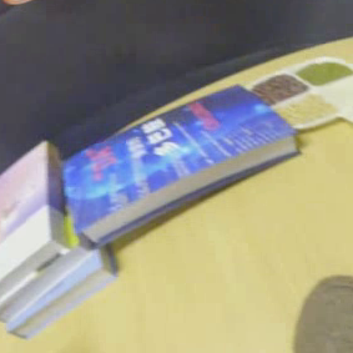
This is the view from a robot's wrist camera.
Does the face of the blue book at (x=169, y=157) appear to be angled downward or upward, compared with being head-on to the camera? upward
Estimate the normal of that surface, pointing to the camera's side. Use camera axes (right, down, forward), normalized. (-0.37, -0.70, -0.61)
